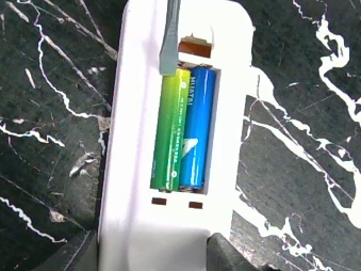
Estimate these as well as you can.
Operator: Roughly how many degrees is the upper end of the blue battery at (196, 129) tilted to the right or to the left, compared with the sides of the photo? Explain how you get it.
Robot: Ends: upper (204, 67); lower (189, 188)
Result: 7 degrees to the right
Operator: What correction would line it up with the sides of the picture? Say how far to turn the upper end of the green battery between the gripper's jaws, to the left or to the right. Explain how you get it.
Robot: Ends: upper (176, 68); lower (163, 189)
Result: Turn it 6 degrees to the left
